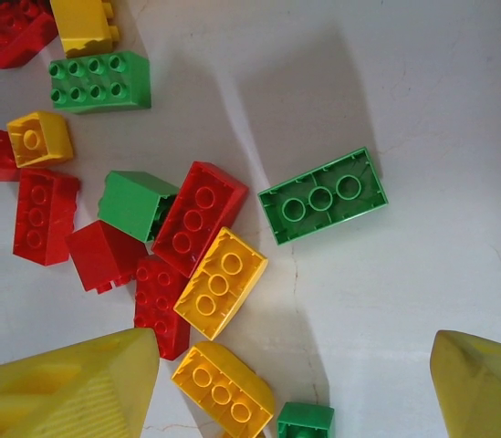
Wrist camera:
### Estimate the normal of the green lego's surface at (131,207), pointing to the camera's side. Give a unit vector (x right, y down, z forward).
(-0.37, 0.09, -0.92)

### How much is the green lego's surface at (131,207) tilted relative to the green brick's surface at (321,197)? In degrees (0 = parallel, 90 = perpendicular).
7°

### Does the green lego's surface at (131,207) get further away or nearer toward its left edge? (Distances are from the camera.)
Further away

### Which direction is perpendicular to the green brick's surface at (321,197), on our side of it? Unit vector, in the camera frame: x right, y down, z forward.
(-0.44, 0.00, -0.90)

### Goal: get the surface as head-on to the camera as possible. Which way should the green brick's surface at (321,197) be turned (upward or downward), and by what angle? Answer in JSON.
{"turn": "down", "degrees": 3}

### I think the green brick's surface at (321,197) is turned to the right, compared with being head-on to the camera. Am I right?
No

